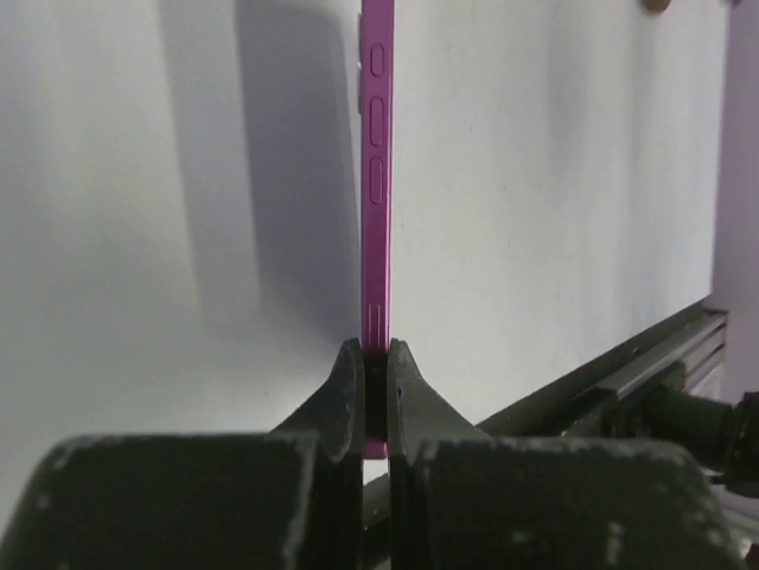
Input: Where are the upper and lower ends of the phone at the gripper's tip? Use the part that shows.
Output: [378, 0] and [373, 354]
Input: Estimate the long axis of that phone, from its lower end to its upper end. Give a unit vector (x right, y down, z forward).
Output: (0.02, -0.98, -0.21)
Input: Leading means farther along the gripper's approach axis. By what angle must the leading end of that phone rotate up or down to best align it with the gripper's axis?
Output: Turn it down by 52 deg.
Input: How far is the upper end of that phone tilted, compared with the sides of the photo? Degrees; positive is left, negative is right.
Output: -1
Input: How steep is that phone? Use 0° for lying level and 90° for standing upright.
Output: 6 deg.
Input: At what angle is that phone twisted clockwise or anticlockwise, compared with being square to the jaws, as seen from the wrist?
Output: Clockwise by 2 deg.
